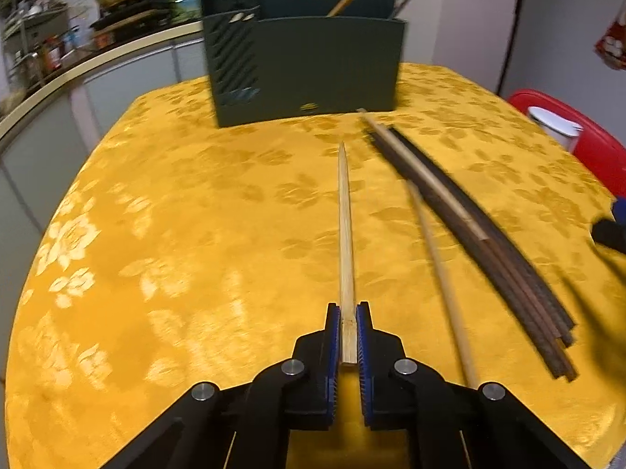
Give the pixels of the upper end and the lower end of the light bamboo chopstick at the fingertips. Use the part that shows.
column 342, row 142 and column 349, row 364
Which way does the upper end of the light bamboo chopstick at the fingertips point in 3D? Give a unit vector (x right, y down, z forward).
[0.06, -0.70, 0.71]
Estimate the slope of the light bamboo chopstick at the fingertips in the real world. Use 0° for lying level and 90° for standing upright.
3 degrees
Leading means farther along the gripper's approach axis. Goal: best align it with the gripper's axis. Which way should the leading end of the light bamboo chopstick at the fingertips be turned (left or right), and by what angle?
turn it right by 1 degree
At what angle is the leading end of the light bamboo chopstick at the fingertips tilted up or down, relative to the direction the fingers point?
up by 31 degrees
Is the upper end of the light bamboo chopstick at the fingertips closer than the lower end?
no
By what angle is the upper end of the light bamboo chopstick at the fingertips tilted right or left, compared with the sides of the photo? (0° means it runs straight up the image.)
left by 2 degrees
